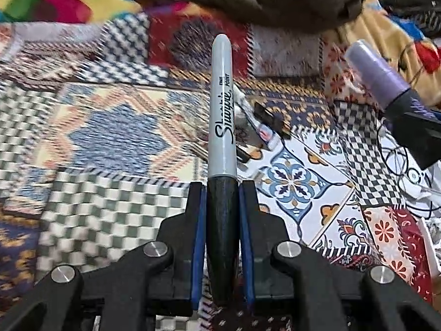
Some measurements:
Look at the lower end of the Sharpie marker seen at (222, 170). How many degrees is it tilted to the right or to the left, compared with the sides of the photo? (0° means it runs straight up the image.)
1 degree right

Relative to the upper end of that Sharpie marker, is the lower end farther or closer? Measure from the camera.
closer

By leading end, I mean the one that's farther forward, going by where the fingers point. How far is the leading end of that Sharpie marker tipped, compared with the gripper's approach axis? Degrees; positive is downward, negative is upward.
-39

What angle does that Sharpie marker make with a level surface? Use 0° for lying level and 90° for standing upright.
11 degrees

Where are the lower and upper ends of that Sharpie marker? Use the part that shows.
(223, 305) and (221, 34)

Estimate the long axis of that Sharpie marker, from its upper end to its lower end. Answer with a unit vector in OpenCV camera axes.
[0.01, 0.90, -0.44]

